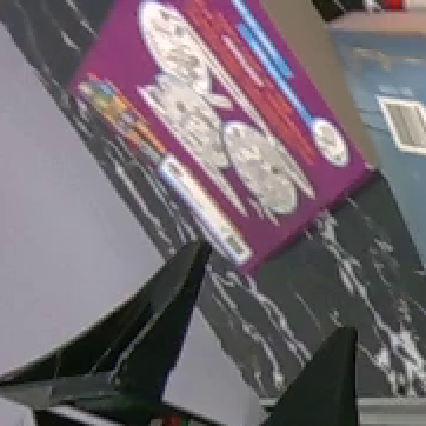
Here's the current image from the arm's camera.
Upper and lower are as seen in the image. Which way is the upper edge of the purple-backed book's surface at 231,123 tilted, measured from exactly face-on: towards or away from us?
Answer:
Towards us
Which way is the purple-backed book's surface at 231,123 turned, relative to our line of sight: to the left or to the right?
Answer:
To the left
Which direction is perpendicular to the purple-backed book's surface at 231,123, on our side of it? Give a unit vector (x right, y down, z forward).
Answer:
[-0.73, 0.53, -0.44]
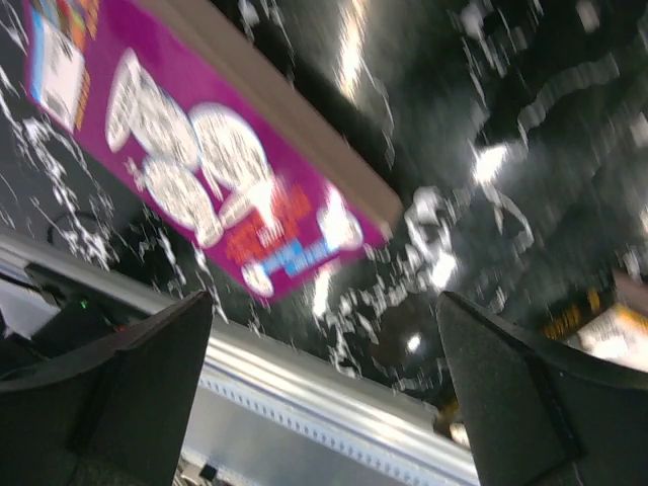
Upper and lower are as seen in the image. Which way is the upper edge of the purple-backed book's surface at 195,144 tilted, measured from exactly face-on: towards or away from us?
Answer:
Towards us
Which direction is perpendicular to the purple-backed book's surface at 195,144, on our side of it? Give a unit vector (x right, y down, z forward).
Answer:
[-0.42, 0.65, -0.63]
